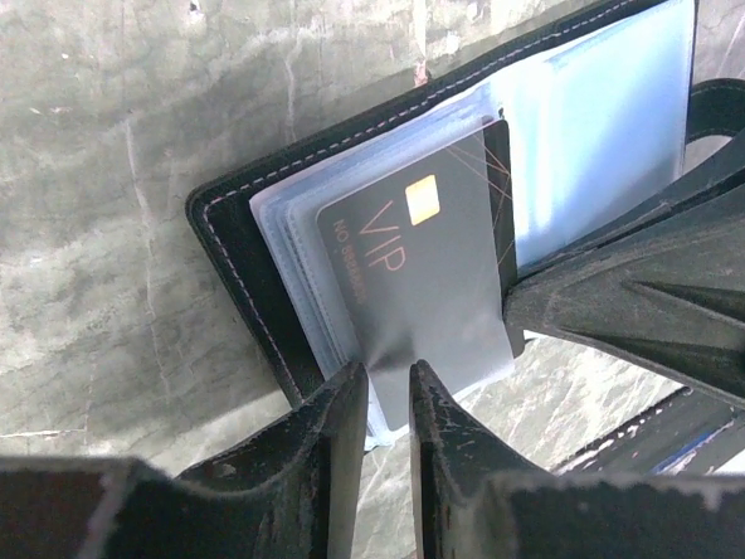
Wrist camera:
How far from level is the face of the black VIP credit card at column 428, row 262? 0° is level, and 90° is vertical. 2 deg
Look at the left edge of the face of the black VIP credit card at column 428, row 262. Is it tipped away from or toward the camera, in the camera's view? toward
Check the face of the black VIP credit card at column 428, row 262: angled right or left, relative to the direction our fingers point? right
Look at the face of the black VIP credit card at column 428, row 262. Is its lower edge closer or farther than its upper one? farther
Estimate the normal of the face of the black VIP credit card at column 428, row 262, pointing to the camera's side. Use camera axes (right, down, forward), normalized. [0.48, 0.40, -0.78]
